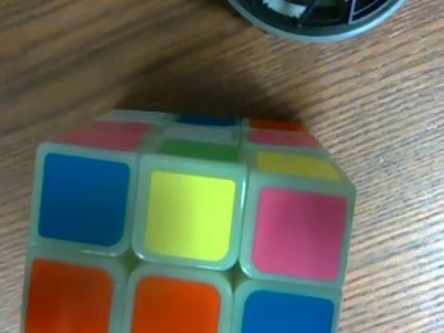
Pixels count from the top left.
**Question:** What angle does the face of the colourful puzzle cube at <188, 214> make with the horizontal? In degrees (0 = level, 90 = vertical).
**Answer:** 1 degree

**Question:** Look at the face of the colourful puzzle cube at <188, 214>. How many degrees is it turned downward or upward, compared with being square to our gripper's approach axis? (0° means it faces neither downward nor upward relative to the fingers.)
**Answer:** upward by 24 degrees

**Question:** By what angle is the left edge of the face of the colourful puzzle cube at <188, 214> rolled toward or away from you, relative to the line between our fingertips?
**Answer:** away from me by 3 degrees

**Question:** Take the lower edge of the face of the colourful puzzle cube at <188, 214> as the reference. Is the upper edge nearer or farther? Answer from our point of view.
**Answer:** nearer

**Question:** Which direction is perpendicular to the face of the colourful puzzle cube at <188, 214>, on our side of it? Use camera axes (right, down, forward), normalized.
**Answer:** [-0.03, 0.22, -0.98]

